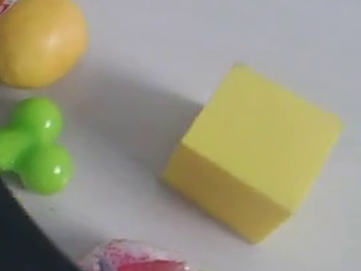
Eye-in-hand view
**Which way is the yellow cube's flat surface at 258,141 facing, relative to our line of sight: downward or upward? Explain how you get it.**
Normal (right, down, forward): x=0.20, y=-0.39, z=-0.90
Result: Upward

